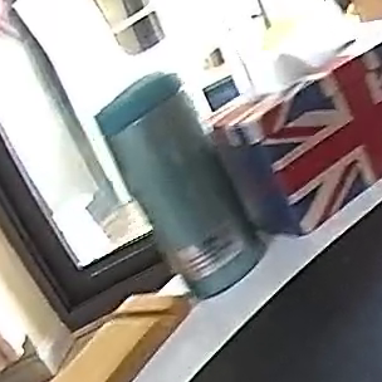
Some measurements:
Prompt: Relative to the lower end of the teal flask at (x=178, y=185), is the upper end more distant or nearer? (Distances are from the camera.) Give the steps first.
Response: Ends: upper (x=134, y=81); lower (x=228, y=288)
Axis, lower to upper (right, down, forward): [-0.46, -0.85, -0.24]
Result: Nearer.

